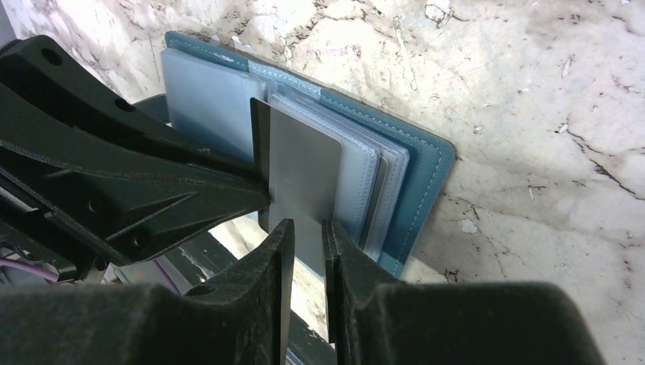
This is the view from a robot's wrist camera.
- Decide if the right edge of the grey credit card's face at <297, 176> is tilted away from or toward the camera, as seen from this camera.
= Toward.
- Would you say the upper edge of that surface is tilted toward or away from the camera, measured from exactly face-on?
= Toward.
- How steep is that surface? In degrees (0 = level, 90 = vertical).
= 1°.
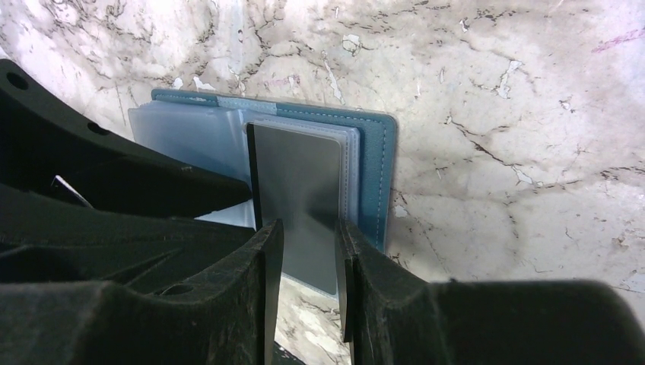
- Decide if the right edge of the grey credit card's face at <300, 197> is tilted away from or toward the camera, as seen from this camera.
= Toward.
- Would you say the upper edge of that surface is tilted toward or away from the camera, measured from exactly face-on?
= Toward.
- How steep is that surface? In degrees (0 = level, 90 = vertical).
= 2°.
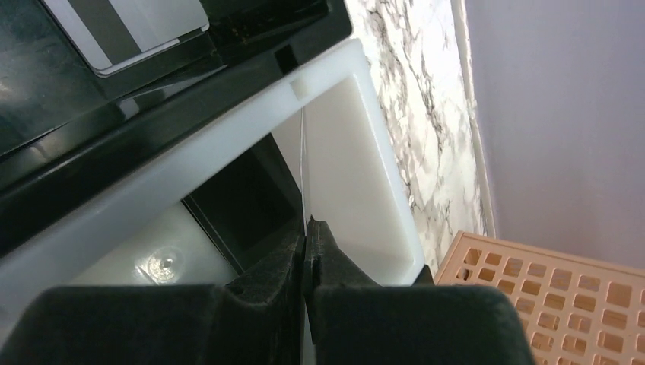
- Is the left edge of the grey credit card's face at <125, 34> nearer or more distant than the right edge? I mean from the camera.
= Nearer.
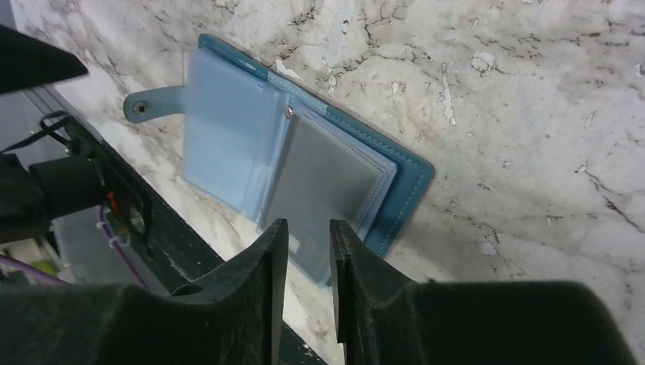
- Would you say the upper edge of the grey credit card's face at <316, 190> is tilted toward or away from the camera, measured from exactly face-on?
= Toward.
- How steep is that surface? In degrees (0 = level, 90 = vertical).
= 1°.
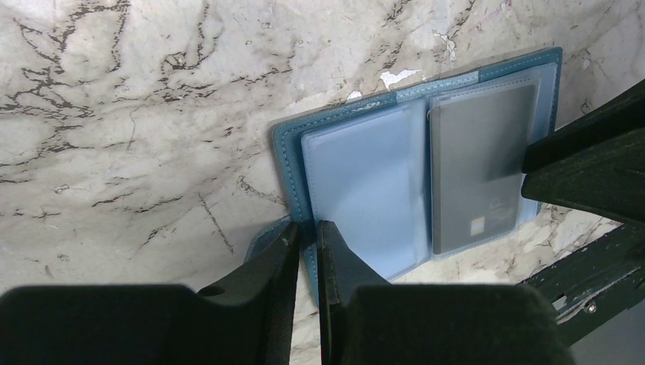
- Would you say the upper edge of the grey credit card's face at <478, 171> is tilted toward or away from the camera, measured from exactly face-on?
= Toward.
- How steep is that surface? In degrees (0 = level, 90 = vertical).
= 5°.
